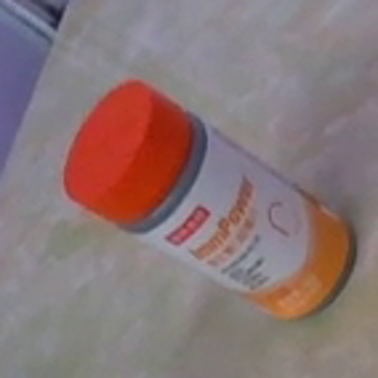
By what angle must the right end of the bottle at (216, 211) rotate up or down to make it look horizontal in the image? turn it up by 31°
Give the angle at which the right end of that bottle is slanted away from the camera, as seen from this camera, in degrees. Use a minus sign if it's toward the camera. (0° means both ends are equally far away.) 27
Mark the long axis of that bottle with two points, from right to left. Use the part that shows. (341, 286) and (79, 130)
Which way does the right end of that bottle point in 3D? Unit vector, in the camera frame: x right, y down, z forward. x=0.78, y=0.46, z=0.42
